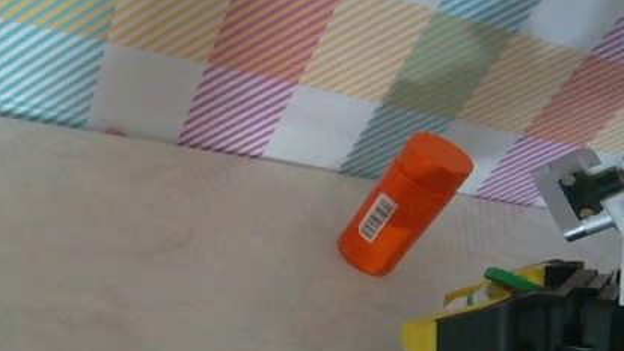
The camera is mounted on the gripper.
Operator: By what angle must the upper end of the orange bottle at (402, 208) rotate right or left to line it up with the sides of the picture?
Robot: turn it 38 degrees left
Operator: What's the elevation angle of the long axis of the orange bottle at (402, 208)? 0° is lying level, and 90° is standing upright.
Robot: 88 degrees
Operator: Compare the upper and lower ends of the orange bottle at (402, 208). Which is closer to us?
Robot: the upper end
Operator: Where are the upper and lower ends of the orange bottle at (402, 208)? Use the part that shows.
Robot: (452, 144) and (356, 267)
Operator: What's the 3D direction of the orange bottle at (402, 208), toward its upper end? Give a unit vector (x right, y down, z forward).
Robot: x=0.45, y=-0.78, z=-0.43
